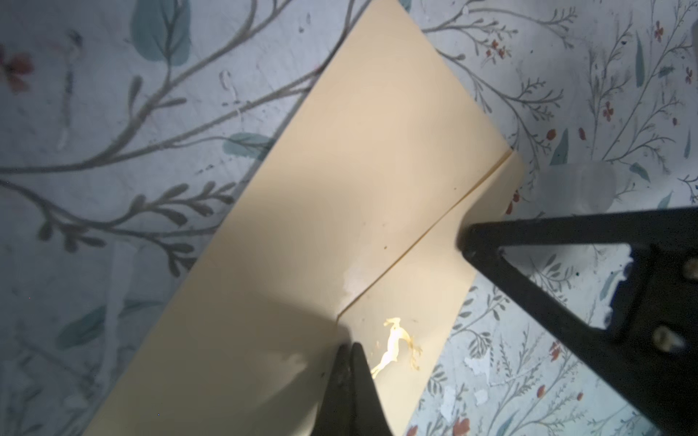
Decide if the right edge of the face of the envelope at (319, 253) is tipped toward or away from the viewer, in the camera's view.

away

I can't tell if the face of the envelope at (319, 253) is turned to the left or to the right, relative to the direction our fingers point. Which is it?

right

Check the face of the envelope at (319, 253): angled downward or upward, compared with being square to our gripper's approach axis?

up

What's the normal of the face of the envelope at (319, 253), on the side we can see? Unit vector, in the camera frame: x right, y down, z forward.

x=0.37, y=0.07, z=-0.93

